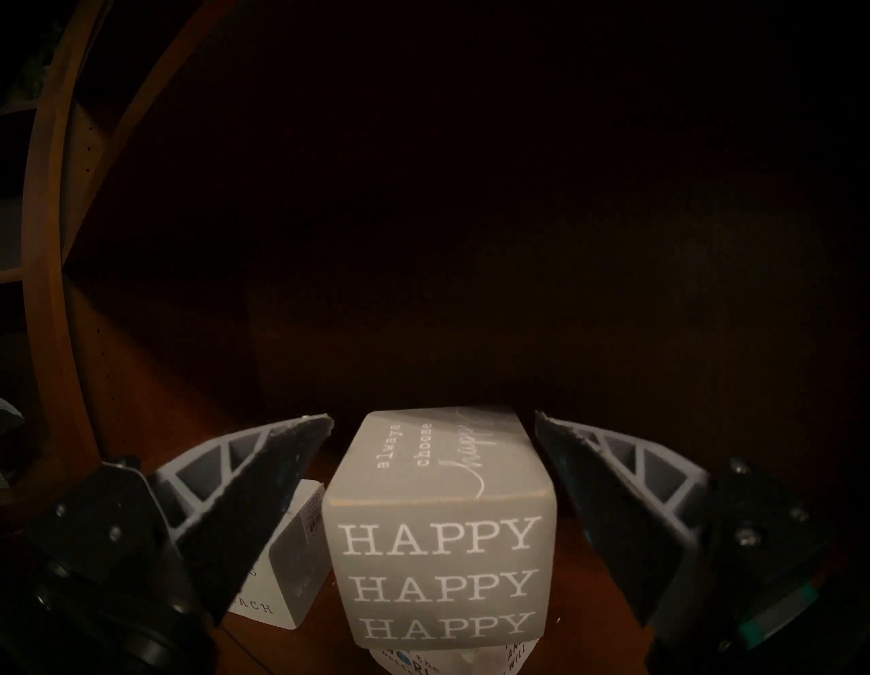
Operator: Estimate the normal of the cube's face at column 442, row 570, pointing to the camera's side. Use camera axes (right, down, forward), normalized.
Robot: x=-0.02, y=0.16, z=-0.99
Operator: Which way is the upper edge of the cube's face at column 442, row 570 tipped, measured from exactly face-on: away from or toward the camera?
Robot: Toward
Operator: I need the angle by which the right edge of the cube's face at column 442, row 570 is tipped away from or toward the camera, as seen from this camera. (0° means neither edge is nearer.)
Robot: 1 deg toward
